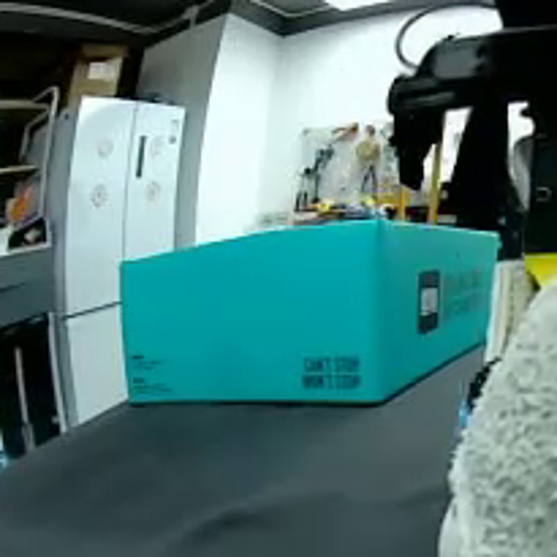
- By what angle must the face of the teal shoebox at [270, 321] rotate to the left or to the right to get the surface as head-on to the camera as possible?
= Turn it right by 36°.
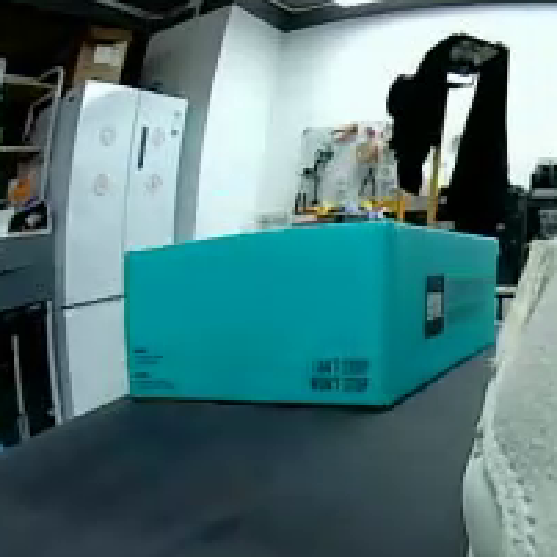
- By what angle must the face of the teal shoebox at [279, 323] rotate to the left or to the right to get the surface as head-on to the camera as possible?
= Turn it right by 33°.
